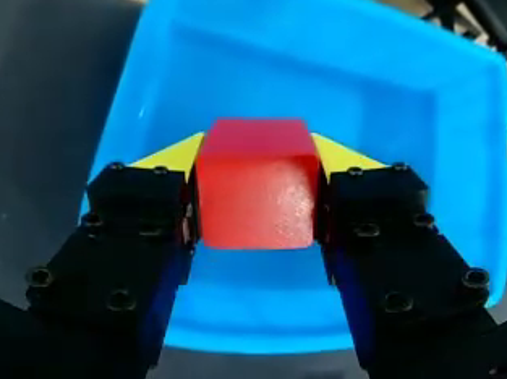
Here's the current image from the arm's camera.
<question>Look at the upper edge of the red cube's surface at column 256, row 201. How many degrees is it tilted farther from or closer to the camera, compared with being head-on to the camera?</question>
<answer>17° closer</answer>
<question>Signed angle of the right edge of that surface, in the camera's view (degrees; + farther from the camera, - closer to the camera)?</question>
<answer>4</answer>
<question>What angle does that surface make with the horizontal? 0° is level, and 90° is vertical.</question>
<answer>18°</answer>
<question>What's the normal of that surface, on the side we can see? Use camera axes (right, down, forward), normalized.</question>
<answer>[0.06, 0.26, -0.96]</answer>
